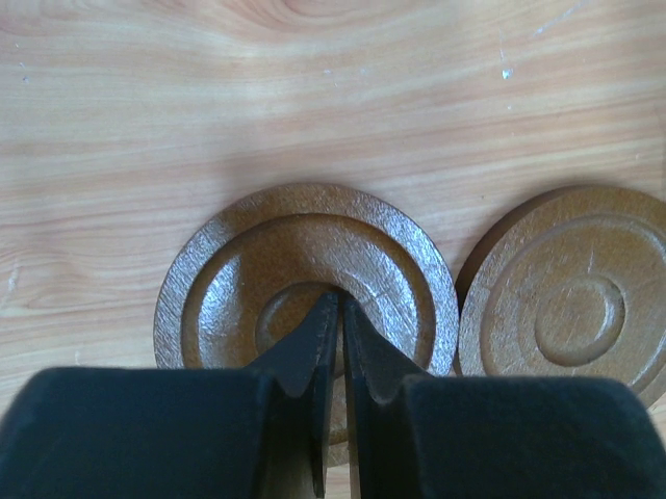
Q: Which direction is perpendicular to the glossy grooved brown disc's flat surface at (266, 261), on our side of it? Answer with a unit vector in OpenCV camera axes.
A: [0.11, 0.21, -0.97]
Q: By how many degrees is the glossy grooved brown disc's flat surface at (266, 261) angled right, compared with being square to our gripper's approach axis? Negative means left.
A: 10
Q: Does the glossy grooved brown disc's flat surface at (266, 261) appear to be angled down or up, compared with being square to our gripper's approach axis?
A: up
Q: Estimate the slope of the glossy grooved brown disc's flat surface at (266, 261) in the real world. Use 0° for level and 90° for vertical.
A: 1°
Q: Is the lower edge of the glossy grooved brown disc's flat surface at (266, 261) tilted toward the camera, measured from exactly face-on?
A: nope
